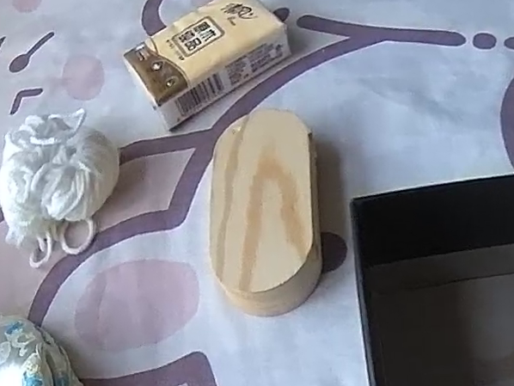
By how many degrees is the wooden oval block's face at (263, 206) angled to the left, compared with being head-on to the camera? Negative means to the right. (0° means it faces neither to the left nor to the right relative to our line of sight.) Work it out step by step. Normal (right, down, forward): (-0.25, -0.56, -0.79)
Result: 17
